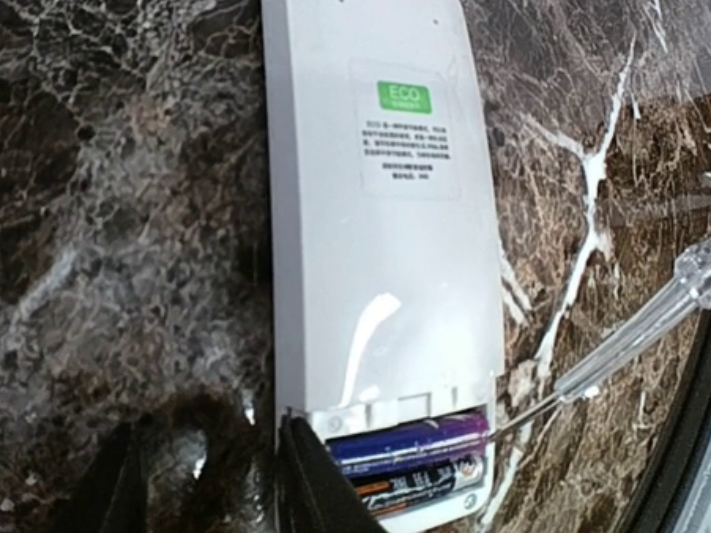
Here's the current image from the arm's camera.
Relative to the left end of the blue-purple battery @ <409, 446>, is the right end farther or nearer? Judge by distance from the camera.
Farther

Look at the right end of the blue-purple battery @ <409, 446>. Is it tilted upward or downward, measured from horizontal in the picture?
Upward

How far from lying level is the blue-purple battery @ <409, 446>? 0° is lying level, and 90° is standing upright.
1°

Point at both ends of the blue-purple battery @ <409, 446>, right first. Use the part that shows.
<488, 427> and <328, 461>

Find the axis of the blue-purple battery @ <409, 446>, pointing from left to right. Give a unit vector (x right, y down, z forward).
x=0.85, y=0.01, z=0.53

